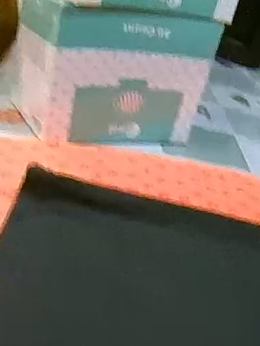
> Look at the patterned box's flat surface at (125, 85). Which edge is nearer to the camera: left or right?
left
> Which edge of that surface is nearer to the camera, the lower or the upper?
upper
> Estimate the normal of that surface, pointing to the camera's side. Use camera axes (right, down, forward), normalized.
[0.39, 0.50, -0.78]
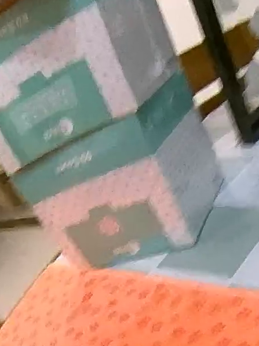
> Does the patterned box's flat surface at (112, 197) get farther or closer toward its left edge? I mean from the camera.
farther
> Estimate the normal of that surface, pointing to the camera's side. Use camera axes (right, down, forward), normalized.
[-0.35, 0.51, -0.78]
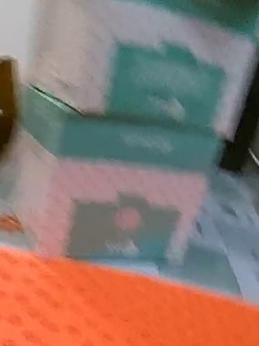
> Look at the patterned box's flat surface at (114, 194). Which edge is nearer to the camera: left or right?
left
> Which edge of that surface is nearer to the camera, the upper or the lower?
upper
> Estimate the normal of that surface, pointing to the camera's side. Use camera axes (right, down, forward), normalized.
[0.40, 0.38, -0.84]
